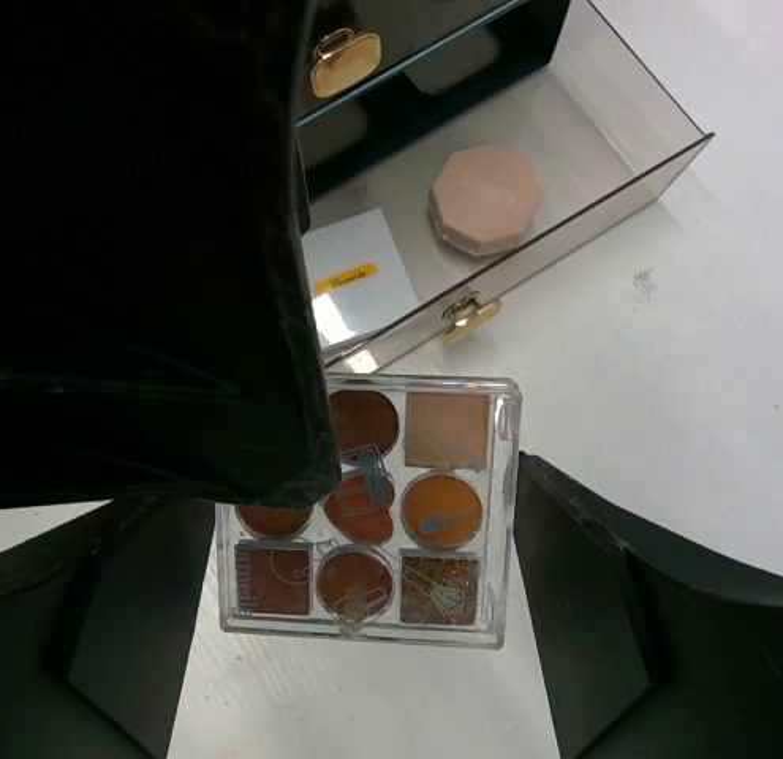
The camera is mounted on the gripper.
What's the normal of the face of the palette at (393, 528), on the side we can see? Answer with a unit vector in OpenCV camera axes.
(-0.04, 0.08, -1.00)

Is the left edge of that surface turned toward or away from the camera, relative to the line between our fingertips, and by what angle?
away by 4 degrees

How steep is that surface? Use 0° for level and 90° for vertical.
18 degrees

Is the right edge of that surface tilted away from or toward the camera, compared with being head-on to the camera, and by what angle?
toward by 3 degrees

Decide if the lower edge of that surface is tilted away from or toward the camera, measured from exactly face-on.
away

